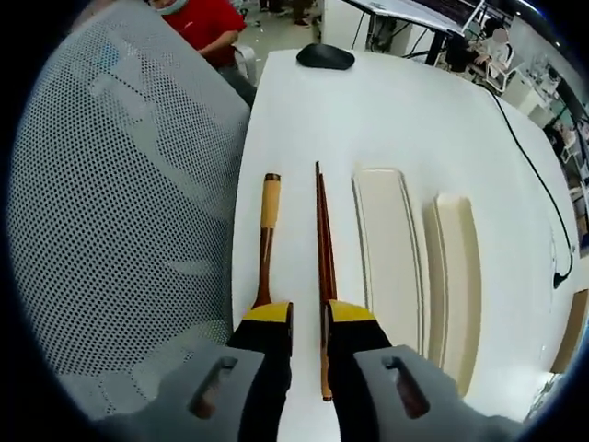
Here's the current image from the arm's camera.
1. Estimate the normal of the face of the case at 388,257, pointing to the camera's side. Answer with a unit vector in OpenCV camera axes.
x=-0.09, y=-0.30, z=-0.95
